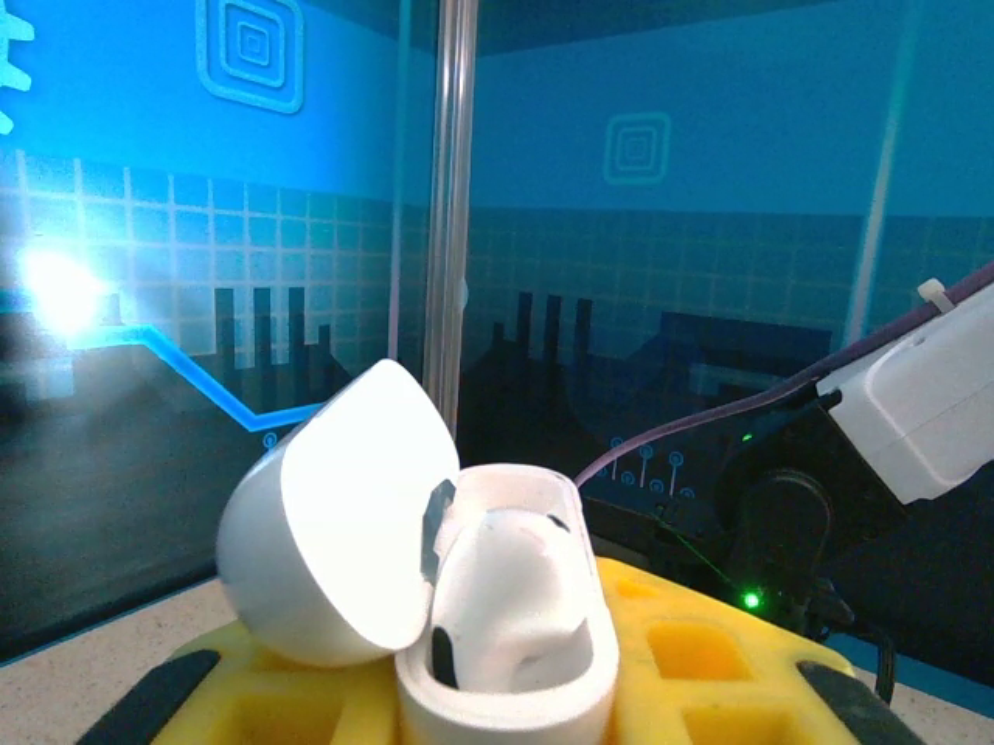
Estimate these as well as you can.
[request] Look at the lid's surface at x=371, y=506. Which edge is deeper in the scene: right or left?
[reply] right
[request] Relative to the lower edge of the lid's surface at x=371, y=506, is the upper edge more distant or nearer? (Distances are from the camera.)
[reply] more distant
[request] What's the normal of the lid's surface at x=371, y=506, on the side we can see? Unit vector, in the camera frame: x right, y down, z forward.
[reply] (0.82, -0.48, -0.30)
